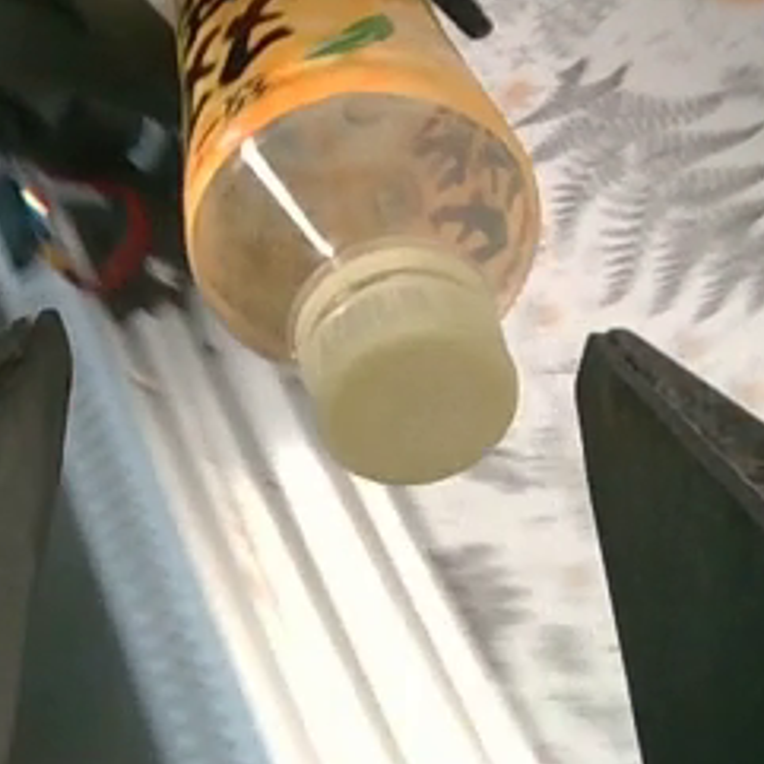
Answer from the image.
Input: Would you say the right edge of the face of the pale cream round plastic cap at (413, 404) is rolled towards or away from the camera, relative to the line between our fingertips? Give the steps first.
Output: Normal (right, down, forward): (0.18, 0.49, -0.86)
Line between the fingertips: (1.00, 0.00, 0.03)
Result: away from the camera
